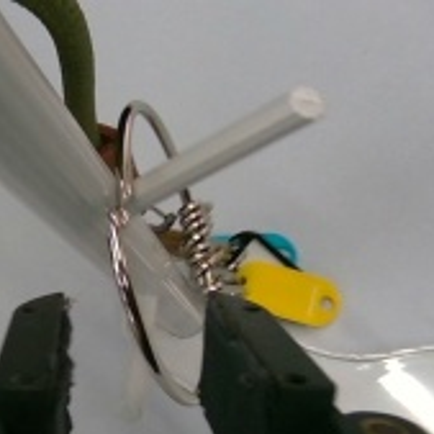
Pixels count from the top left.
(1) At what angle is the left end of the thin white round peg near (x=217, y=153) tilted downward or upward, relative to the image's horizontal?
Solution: 29° down
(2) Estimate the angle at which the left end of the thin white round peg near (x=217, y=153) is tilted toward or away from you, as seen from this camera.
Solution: 37° away
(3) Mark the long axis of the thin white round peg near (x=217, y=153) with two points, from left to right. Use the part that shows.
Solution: (x=124, y=204) and (x=321, y=96)
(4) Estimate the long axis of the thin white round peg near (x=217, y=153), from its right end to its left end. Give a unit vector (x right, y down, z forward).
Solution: x=-0.73, y=0.31, z=0.61
